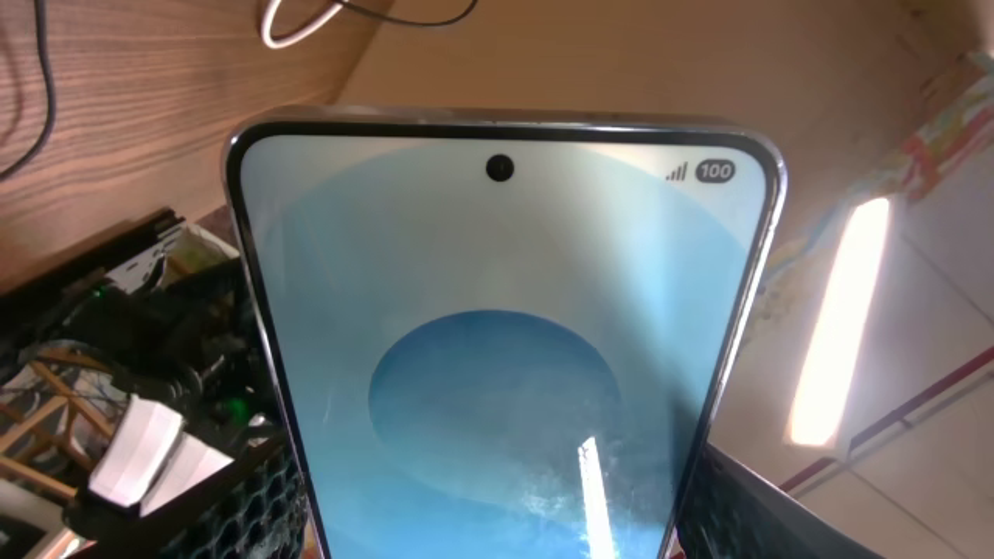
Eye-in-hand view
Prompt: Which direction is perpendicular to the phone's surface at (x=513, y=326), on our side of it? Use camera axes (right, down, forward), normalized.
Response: x=-0.03, y=0.45, z=-0.89

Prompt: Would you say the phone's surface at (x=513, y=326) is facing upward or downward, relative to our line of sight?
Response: Down.

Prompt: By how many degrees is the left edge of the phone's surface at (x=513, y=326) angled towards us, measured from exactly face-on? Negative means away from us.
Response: 0

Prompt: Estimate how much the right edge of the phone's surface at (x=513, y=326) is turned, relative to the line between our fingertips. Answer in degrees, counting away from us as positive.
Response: -2

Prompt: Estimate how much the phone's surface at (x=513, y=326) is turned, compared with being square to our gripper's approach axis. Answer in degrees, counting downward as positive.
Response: 1

